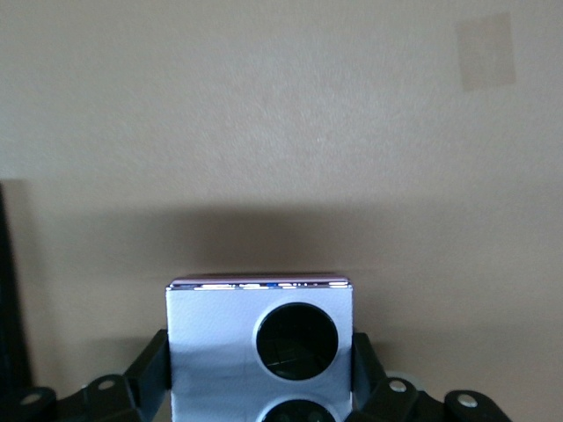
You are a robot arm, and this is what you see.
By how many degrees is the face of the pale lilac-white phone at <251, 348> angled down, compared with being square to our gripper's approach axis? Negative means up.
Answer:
-1
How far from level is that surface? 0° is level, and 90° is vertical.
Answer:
2 deg
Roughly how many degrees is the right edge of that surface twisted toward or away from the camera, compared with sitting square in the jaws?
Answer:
1 deg toward
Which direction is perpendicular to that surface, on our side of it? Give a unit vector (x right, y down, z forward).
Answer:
(-0.03, 0.06, -1.00)
